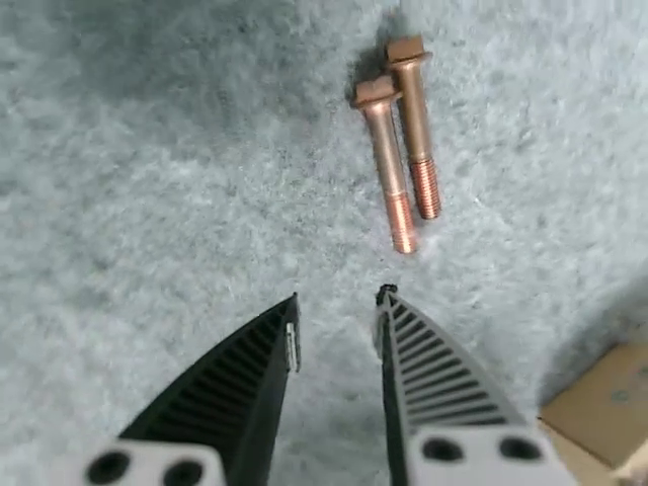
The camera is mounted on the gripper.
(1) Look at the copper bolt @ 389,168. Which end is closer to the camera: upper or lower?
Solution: upper
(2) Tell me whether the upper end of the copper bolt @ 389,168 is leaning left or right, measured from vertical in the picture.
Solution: left
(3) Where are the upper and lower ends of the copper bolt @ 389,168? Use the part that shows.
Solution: 371,78 and 407,253
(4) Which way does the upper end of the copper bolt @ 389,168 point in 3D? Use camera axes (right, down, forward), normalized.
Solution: x=-0.25, y=-0.88, z=-0.40
